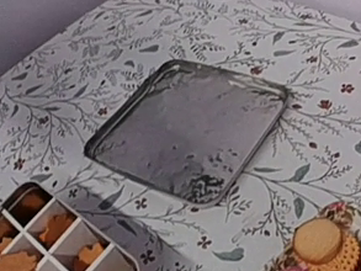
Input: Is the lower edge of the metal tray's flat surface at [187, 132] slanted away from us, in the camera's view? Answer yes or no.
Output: no
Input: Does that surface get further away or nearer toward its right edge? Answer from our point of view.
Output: nearer
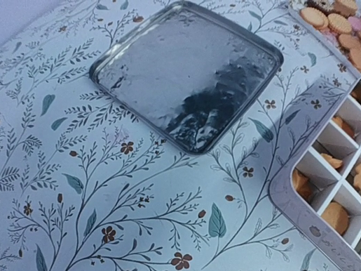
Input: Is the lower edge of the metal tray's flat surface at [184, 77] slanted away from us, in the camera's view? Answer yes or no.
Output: no
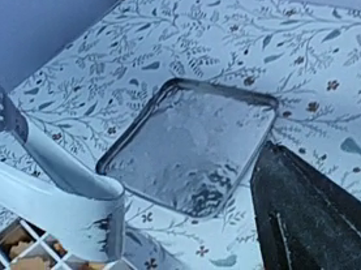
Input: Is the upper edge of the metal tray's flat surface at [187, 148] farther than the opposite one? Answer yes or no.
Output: yes
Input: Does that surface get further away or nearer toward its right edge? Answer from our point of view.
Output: nearer
